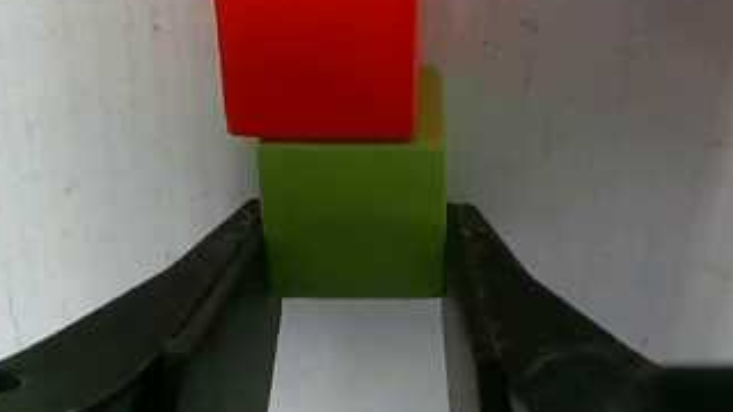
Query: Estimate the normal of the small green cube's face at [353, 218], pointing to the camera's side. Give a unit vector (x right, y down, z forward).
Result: [-0.07, 0.52, -0.85]
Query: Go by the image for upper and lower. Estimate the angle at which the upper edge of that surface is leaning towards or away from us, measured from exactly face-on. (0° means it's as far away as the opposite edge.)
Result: 32 degrees towards us.
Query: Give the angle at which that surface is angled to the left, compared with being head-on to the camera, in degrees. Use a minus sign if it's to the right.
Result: 5
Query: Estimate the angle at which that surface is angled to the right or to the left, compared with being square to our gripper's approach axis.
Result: 2 degrees to the left.
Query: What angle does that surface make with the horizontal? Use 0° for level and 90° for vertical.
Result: 1 degree.
